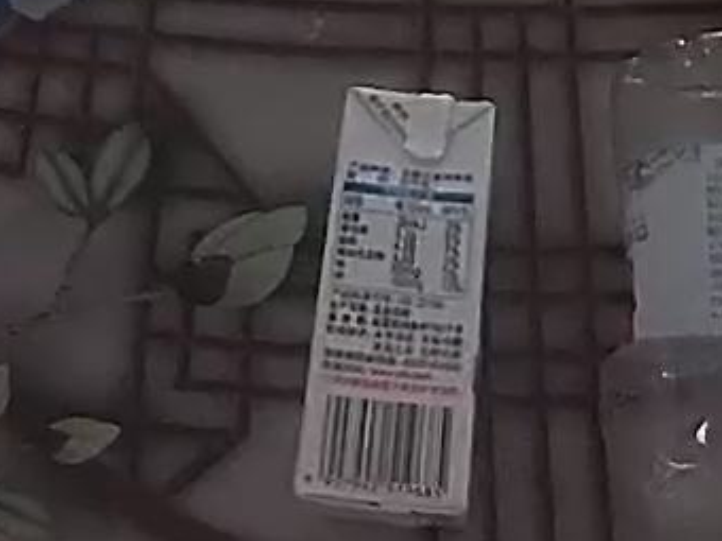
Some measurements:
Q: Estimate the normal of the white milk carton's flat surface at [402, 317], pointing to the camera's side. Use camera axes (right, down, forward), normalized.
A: x=-0.07, y=-0.27, z=-0.96
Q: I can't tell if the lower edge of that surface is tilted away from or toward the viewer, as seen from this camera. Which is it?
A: toward the viewer
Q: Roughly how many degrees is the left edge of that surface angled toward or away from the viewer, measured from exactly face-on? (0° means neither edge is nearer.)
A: away from the viewer by 3°
